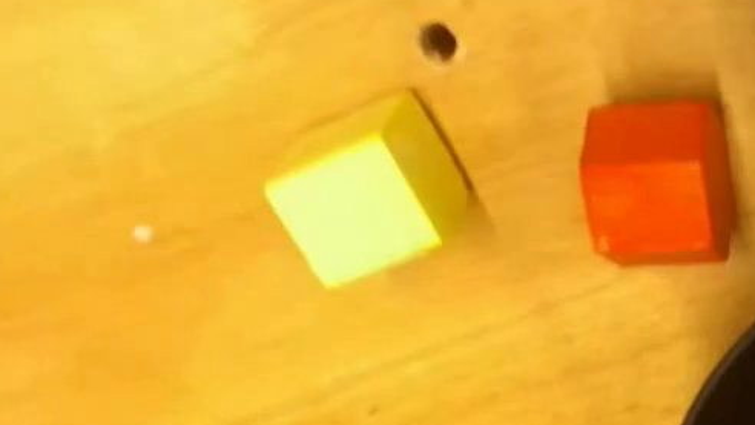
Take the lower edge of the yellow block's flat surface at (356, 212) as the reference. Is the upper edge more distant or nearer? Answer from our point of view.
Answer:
Nearer
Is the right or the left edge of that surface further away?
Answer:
Left
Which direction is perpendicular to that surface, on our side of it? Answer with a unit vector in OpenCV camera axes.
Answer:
[-0.38, 0.31, -0.87]
